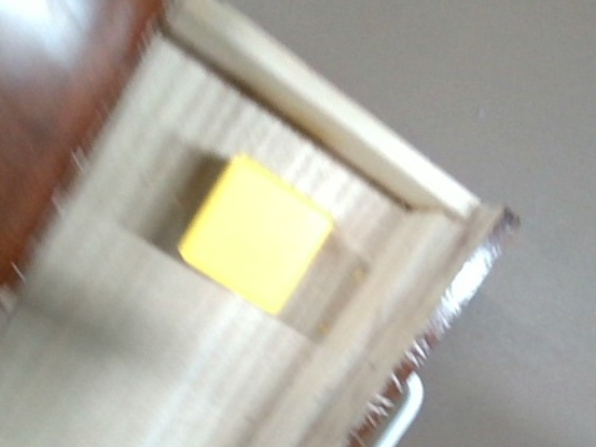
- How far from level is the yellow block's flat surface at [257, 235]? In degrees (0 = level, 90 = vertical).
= 6°
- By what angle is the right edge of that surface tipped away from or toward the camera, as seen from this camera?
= 8° away from the camera
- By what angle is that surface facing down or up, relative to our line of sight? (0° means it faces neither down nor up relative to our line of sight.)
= 7° down
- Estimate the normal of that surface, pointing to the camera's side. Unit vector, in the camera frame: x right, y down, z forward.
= [0.20, 0.10, -0.98]
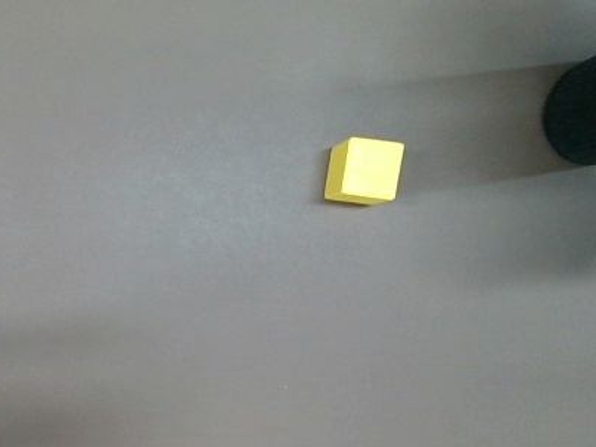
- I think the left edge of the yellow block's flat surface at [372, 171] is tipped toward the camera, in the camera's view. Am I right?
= Yes
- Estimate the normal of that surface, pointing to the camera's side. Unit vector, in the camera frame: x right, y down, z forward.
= [0.29, -0.04, -0.96]
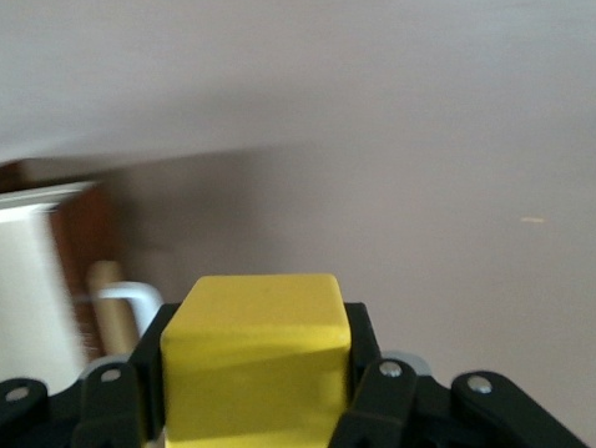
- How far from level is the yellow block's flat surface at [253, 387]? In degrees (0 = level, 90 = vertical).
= 10°
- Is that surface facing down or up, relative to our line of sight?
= Down
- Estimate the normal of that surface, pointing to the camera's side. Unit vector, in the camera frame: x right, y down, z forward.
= [-0.04, 0.20, -0.98]
